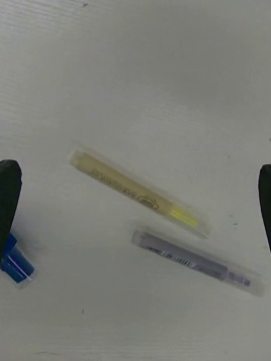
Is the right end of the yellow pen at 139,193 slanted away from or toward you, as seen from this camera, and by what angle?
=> 21 degrees away from me.
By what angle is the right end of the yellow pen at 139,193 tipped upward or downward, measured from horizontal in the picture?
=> 29 degrees downward.
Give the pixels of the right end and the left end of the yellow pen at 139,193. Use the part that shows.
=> 209,231 and 71,156
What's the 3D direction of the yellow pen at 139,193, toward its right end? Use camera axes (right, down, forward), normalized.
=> [0.83, 0.46, 0.32]
